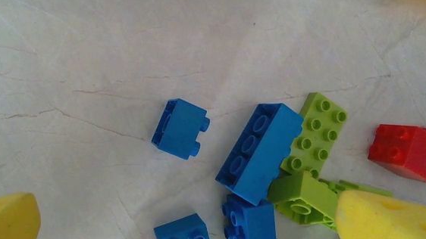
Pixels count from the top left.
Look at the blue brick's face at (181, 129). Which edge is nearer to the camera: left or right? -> Left.
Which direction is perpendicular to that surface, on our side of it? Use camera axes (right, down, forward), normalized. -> (0.29, 0.04, -0.95)
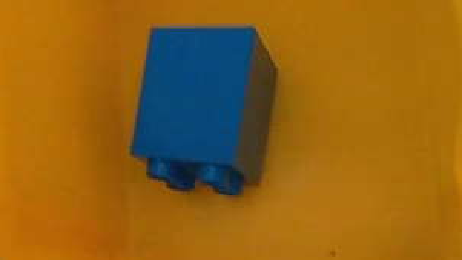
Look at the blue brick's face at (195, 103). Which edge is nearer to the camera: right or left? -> Right.
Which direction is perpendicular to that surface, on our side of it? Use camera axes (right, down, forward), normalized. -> (-0.22, -0.26, -0.94)
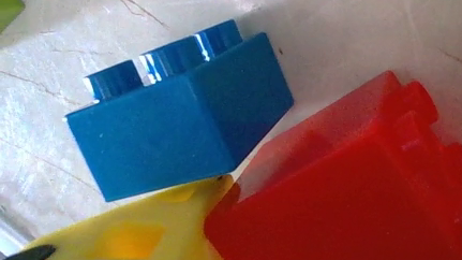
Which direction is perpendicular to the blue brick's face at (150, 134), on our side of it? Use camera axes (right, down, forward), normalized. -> (-0.43, 0.38, -0.82)
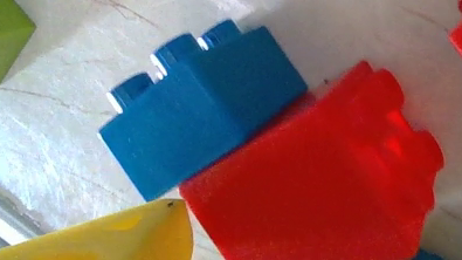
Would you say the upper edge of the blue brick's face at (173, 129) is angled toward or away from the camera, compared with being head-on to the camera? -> Toward.
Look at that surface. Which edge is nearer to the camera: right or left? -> Right.
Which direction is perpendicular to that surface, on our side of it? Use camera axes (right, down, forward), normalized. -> (-0.52, 0.34, -0.78)
